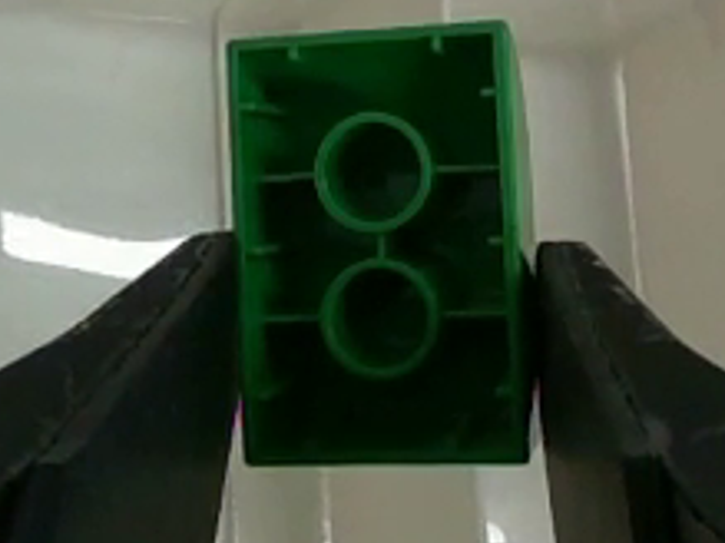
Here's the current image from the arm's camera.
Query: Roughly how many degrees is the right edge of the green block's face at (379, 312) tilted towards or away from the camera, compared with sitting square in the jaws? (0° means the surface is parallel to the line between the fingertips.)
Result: 8 deg towards
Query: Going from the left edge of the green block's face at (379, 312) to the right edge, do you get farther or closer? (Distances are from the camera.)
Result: closer
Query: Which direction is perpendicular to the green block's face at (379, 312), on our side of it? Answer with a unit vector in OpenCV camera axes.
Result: (-0.21, -0.01, -0.98)
